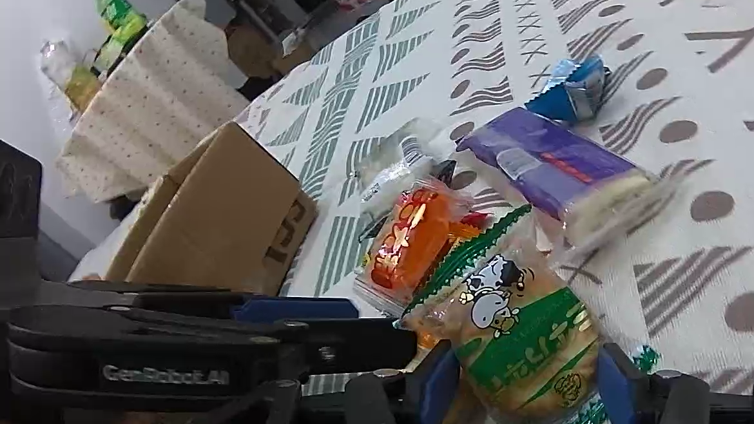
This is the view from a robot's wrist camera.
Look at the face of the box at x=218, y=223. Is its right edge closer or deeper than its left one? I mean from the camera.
deeper

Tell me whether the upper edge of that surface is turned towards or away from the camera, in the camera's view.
away from the camera

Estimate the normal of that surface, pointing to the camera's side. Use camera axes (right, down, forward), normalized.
x=0.64, y=-0.21, z=-0.74

